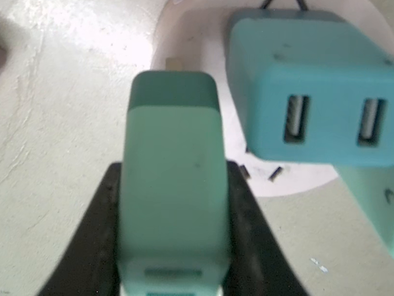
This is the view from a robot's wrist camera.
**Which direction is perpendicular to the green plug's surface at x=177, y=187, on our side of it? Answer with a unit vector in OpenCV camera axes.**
(0.08, -0.35, -0.93)

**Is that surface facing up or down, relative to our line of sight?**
up

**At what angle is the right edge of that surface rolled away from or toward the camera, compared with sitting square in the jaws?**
away by 1 degree

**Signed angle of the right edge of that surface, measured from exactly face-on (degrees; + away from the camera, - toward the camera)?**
2

